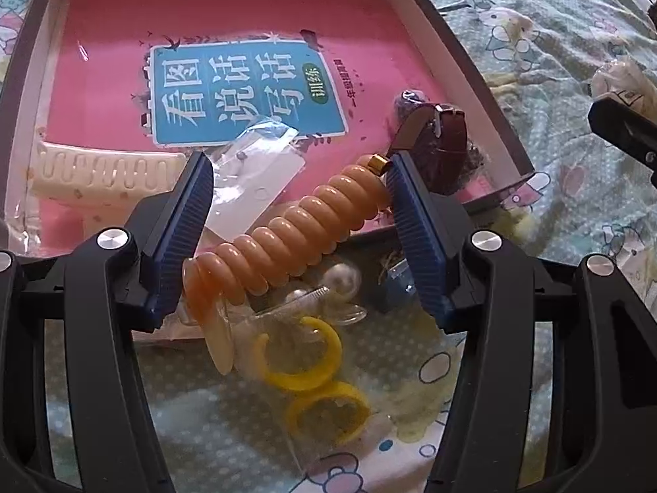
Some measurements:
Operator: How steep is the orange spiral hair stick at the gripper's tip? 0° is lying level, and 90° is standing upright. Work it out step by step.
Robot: Ends: left (183, 301); right (393, 170)
Axis, right to left (right, down, forward): x=-0.80, y=0.55, z=-0.23
Up: x=0.27, y=-0.31, z=-0.91
Result: 11 degrees
